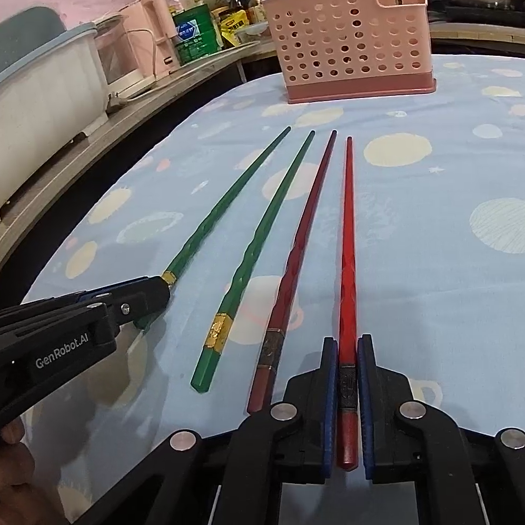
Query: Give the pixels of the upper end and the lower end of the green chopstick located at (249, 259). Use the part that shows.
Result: (313, 131) and (197, 391)
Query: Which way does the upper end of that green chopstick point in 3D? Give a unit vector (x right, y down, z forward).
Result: (0.31, -0.73, 0.61)
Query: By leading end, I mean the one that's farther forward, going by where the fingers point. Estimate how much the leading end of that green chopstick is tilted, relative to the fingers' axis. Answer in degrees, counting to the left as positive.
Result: -10
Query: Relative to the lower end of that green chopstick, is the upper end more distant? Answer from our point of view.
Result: yep
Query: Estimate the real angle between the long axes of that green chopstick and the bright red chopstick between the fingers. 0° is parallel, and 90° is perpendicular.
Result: 9°
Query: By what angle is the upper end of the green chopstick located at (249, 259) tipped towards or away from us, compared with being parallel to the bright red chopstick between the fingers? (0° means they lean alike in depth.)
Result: 7° towards us
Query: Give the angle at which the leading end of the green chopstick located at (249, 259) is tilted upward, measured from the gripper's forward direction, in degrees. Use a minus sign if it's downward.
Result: 34
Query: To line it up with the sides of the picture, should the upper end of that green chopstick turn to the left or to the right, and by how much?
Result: turn it 24° to the left
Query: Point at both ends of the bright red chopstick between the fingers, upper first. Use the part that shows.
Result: (349, 137) and (347, 470)
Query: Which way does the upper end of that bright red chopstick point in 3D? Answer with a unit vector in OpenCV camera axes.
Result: (0.19, -0.69, 0.70)
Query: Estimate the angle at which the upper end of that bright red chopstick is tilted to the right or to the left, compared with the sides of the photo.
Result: 0°
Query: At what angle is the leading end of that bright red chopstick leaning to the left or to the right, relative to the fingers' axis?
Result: 0°
